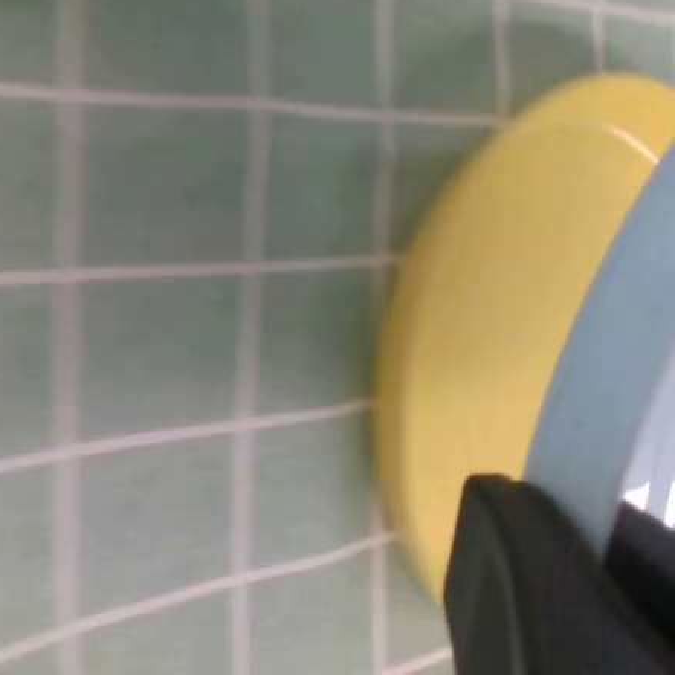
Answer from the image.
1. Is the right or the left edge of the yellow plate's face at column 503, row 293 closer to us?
the left edge
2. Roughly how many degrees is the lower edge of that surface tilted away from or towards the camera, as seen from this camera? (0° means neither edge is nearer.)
away from the camera by 2 degrees
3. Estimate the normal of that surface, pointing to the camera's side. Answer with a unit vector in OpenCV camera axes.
(0.60, 0.07, -0.79)
